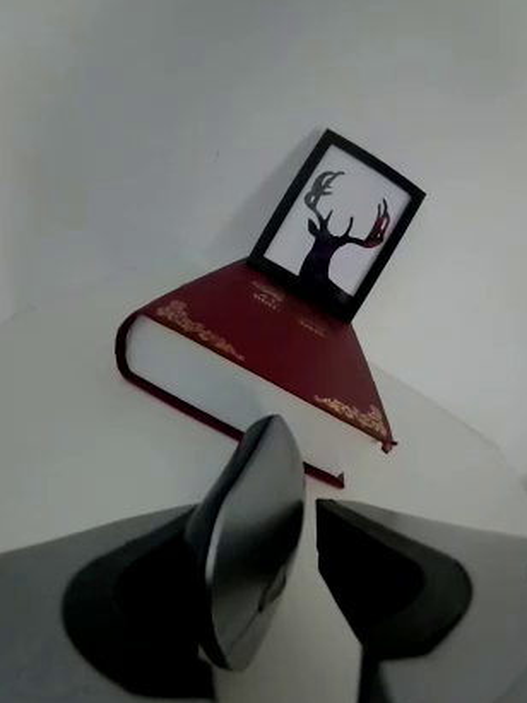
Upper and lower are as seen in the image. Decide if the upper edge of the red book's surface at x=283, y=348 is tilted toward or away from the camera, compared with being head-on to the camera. away
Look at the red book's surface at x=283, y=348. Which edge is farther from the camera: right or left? right
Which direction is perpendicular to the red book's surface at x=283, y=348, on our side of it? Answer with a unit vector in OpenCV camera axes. (0.45, -0.77, -0.46)
